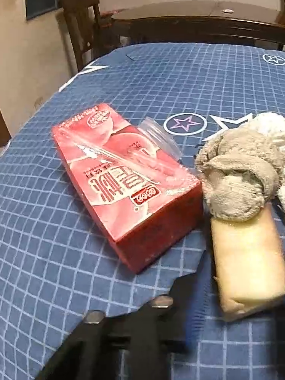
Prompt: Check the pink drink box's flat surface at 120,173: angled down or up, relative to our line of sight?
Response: Up

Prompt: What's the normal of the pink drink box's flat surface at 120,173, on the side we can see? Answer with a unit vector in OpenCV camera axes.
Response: x=-0.20, y=-0.66, z=-0.73

